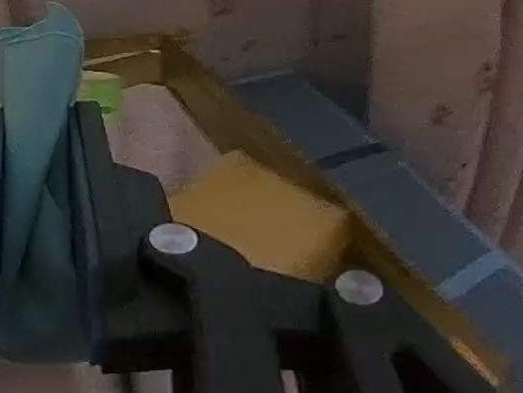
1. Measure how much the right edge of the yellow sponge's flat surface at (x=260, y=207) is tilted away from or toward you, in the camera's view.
away by 1°
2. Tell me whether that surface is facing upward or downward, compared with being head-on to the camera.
up
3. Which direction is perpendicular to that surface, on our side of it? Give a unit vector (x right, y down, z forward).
[0.01, -0.77, -0.64]
